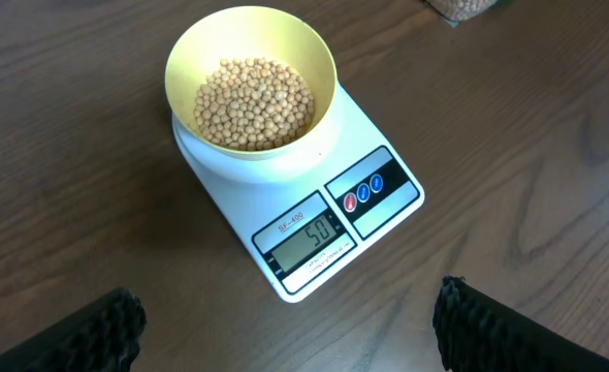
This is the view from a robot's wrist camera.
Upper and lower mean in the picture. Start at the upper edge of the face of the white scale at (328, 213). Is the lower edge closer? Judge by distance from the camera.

Yes.

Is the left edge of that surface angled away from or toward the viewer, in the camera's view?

Toward.

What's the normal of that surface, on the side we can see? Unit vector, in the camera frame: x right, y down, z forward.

(0.19, -0.23, -0.95)

